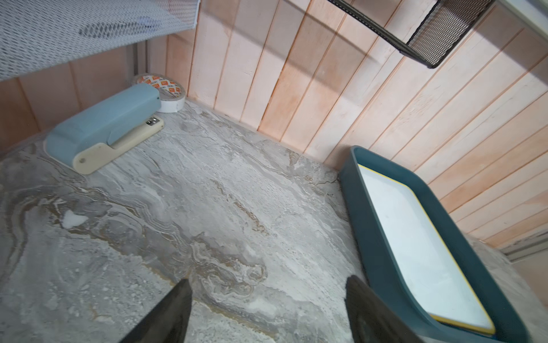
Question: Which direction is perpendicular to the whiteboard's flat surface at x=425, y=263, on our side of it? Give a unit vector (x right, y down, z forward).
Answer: [0.40, -0.65, -0.64]

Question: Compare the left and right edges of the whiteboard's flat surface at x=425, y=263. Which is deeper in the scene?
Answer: right

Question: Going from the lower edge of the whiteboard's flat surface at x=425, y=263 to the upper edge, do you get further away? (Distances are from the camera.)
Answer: yes

